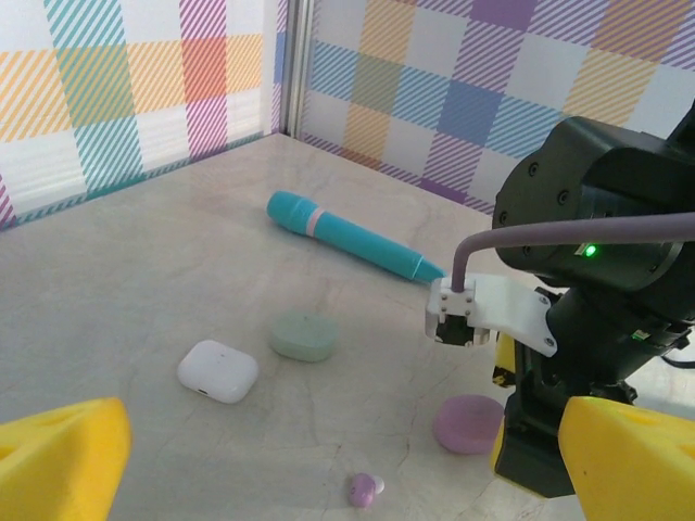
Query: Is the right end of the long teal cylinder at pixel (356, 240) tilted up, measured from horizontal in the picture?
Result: nope
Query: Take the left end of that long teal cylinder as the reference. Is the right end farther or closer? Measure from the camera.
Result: closer
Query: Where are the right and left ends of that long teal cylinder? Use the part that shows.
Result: (444, 279) and (268, 202)
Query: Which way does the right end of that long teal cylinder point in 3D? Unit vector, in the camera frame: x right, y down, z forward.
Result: [0.89, 0.41, -0.21]
